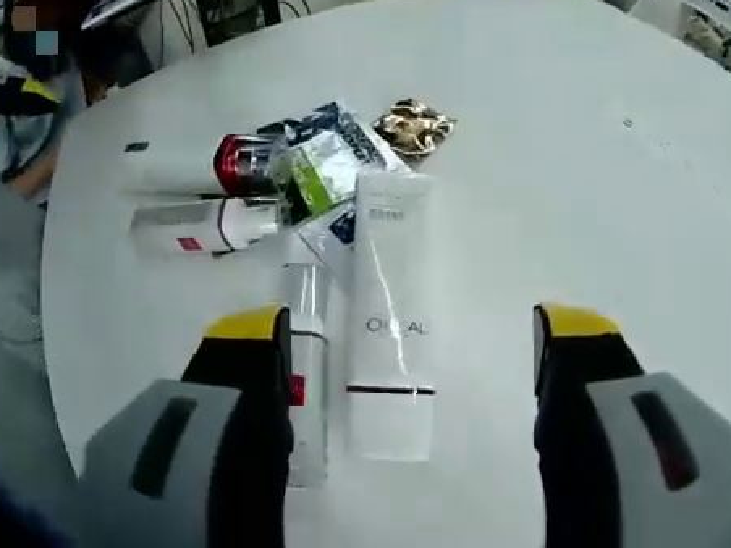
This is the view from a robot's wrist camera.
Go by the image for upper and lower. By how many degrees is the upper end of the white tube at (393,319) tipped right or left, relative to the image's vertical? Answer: right by 1 deg
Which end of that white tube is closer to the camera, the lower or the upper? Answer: lower
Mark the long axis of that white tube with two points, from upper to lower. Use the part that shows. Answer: (397,173) and (391,461)
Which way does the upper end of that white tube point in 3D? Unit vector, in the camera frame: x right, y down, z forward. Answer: [0.08, -0.82, 0.56]
